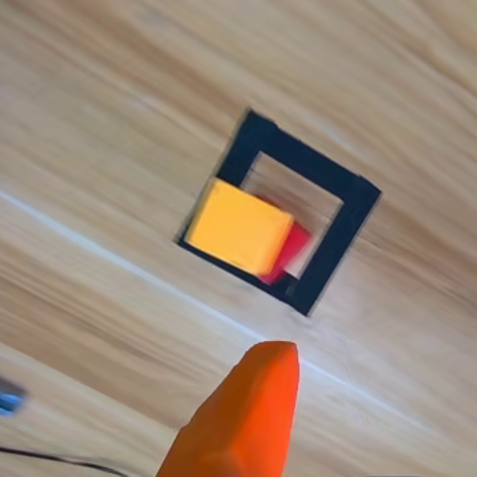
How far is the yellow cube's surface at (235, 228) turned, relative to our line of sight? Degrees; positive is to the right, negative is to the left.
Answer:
-14
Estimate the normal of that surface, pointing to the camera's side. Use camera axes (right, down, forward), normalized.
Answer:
x=-0.23, y=-0.01, z=-0.97
